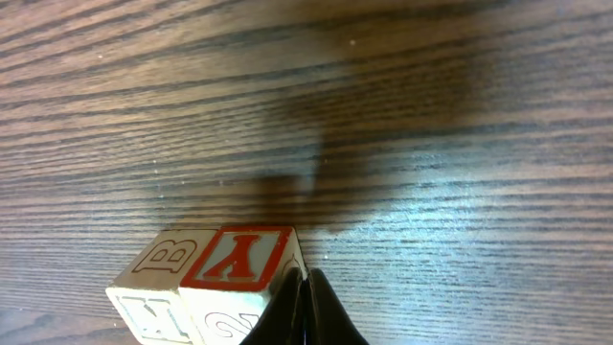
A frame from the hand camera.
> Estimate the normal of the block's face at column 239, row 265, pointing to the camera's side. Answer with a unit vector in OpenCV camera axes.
(-0.18, -0.89, -0.41)
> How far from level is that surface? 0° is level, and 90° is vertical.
88°
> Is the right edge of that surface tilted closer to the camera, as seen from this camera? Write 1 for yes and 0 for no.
1
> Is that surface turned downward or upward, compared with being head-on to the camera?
up
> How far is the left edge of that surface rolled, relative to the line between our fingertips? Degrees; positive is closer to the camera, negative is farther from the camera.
-11
